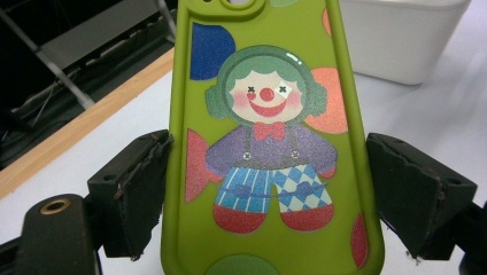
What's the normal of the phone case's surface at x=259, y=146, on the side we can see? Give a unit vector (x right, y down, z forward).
(0.02, -0.29, -0.96)

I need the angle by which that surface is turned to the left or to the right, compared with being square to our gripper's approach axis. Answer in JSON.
{"direction": "right", "degrees": 2}

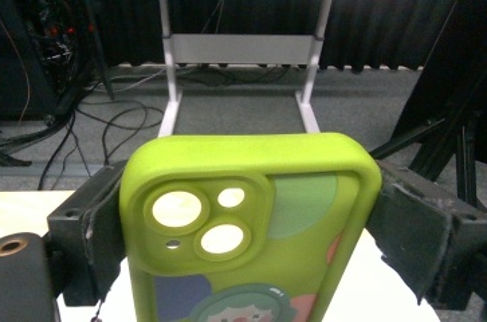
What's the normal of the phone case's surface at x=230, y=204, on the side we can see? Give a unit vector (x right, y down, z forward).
(0.22, 0.45, -0.87)

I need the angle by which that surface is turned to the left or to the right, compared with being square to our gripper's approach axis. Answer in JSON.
{"direction": "right", "degrees": 9}

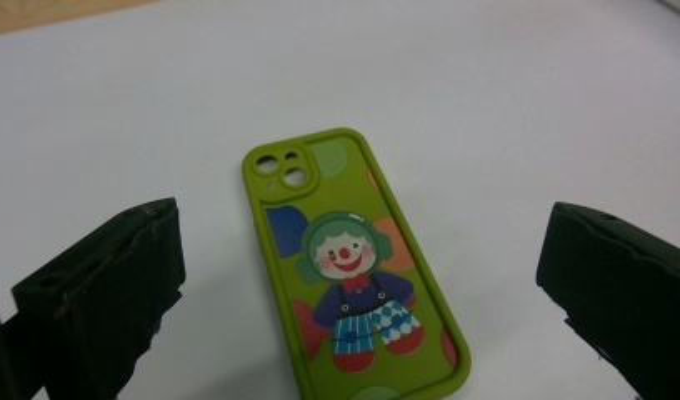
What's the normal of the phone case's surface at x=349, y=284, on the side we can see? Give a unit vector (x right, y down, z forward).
(0.05, -0.51, -0.86)

